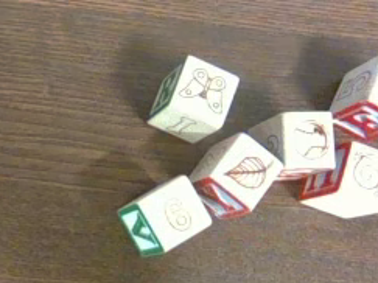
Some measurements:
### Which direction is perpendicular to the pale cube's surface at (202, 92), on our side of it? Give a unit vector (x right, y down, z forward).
[0.44, -0.26, -0.86]

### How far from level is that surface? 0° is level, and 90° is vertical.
1°.

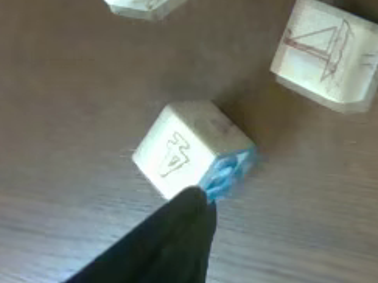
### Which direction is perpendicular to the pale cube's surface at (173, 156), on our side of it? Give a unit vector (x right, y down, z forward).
[-0.60, 0.11, -0.79]

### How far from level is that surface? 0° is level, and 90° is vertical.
1°.

